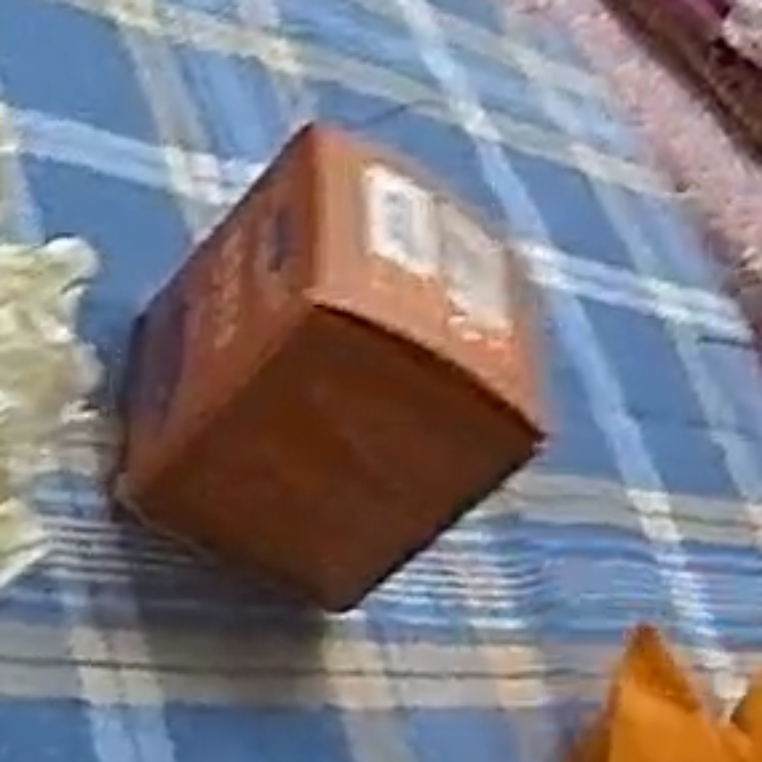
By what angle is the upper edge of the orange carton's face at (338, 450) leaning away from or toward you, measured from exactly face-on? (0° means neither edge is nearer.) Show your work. Normal (right, down, forward): x=0.03, y=0.66, z=-0.75
Result: Toward by 44 degrees.
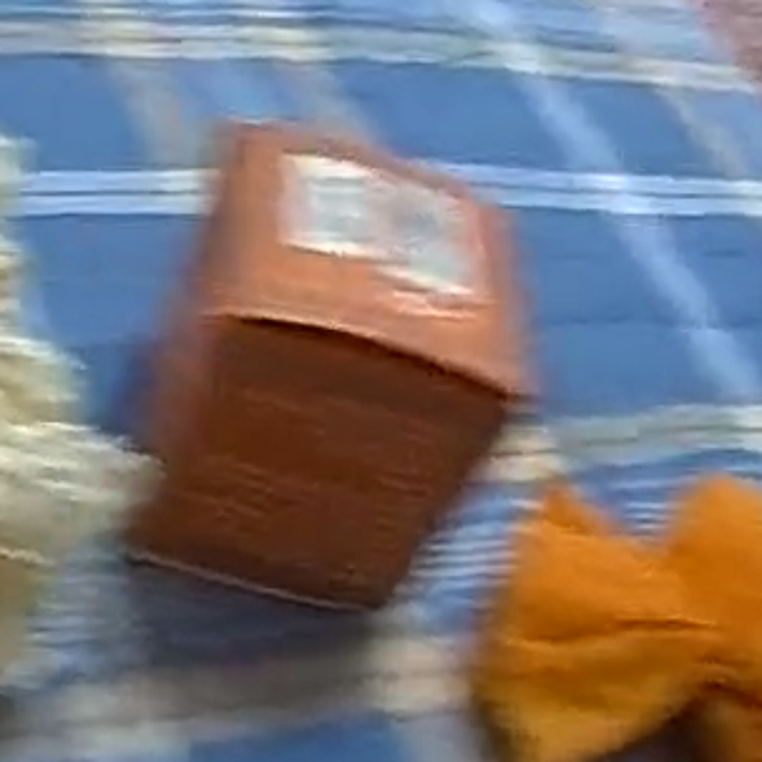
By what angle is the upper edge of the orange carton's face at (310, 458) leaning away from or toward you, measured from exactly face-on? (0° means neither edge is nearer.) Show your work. Normal (right, down, forward): x=0.02, y=0.68, z=-0.73
Result: Toward by 46 degrees.
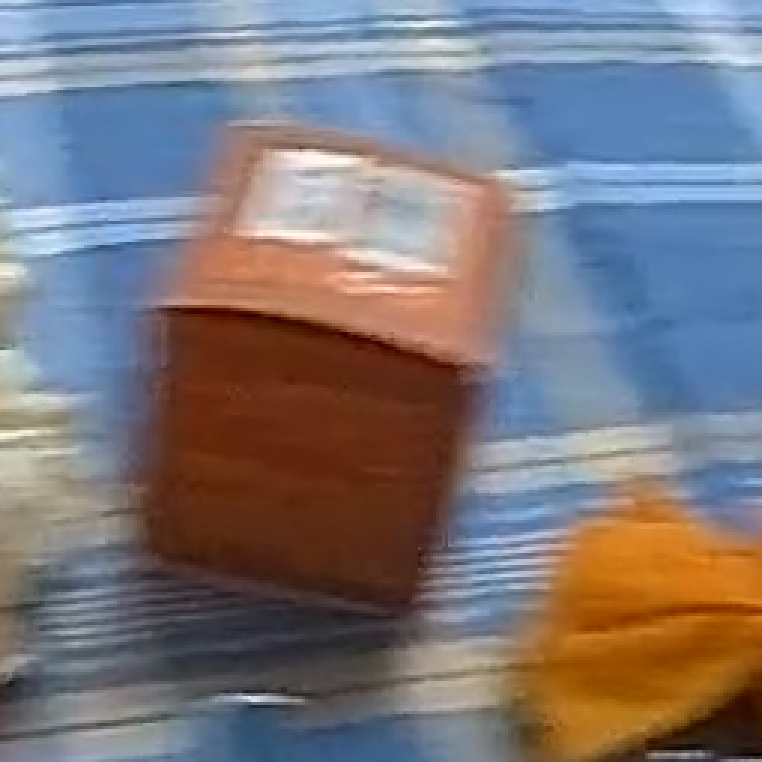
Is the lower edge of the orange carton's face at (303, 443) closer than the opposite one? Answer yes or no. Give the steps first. Normal (right, down, forward): x=-0.16, y=0.64, z=-0.75
Result: No.
